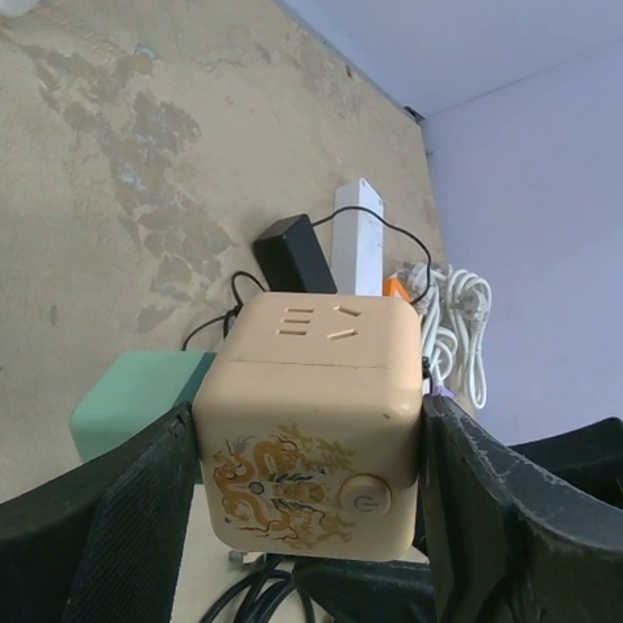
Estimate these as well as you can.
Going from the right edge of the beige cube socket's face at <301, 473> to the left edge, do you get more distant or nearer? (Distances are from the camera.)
more distant

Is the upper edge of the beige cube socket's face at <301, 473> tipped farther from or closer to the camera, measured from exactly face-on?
closer

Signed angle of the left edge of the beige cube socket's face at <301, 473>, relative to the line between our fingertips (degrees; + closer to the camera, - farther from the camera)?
-5

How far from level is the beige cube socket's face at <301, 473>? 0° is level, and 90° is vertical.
74°

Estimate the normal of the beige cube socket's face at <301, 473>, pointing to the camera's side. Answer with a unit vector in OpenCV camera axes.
(-0.14, 0.44, -0.89)

